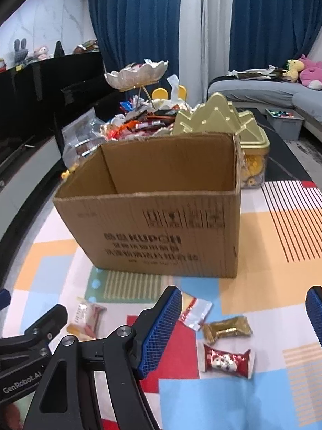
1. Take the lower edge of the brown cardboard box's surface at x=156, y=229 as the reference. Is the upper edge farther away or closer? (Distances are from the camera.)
closer
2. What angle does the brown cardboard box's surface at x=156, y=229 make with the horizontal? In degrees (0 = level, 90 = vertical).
88 degrees
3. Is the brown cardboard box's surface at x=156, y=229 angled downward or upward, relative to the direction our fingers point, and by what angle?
down by 34 degrees
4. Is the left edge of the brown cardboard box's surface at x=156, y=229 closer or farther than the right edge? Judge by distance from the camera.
farther
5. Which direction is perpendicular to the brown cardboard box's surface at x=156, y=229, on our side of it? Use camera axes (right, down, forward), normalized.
x=-0.25, y=0.70, z=-0.67
